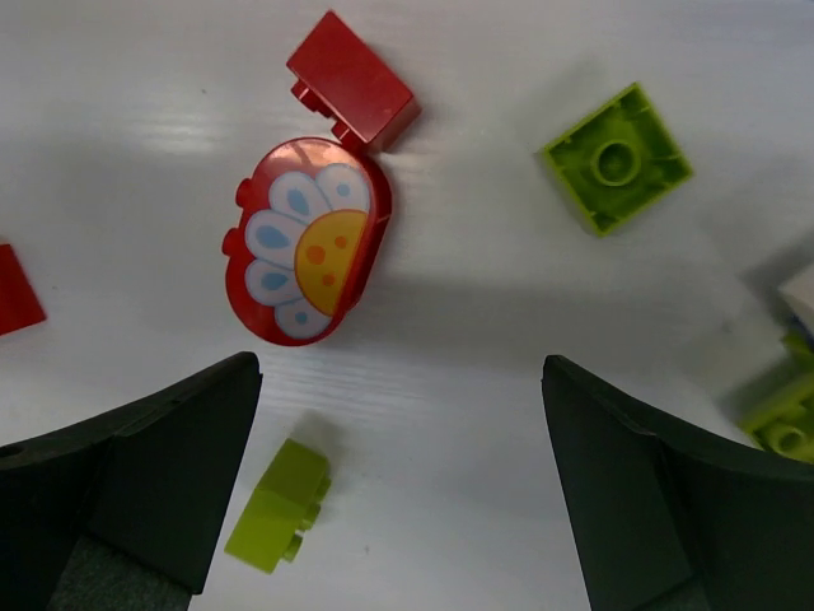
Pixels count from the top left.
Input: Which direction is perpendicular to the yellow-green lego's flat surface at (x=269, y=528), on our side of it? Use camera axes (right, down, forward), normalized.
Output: [-0.06, 0.17, -0.98]
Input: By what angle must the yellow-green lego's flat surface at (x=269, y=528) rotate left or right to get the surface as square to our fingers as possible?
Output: Turn it 2° right
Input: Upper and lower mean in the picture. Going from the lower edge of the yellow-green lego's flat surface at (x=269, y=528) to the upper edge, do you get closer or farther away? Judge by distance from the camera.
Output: Closer
